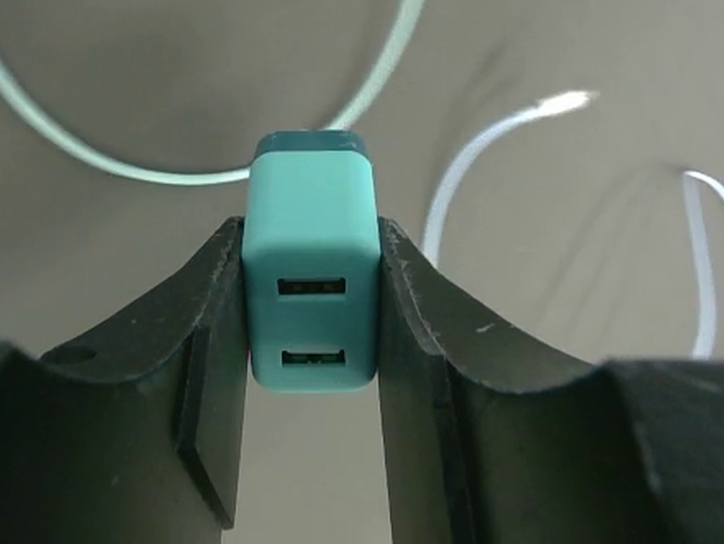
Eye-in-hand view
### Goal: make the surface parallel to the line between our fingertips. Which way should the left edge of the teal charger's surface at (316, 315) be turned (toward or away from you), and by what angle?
turn it away from me by 1°

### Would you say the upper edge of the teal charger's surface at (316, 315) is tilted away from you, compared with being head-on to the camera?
no

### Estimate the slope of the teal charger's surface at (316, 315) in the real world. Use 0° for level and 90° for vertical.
38°

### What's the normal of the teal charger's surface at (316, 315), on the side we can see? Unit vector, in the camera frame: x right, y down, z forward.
x=0.07, y=0.57, z=-0.82

